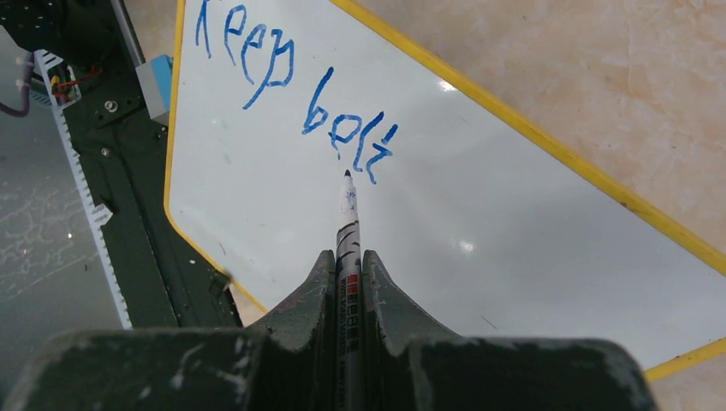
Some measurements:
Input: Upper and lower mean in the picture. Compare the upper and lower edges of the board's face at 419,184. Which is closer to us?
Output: upper
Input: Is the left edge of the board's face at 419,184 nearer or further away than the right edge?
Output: further away
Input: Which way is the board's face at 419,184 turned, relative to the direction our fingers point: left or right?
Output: left
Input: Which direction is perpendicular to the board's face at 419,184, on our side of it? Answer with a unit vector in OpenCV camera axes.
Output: (-0.50, 0.43, -0.75)
